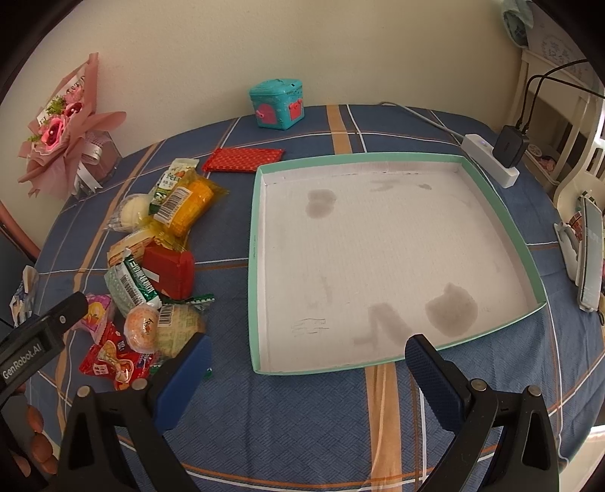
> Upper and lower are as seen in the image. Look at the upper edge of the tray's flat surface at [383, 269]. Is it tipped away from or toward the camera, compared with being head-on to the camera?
away
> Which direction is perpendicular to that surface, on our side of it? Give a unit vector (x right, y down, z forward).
x=-0.11, y=-0.56, z=-0.82
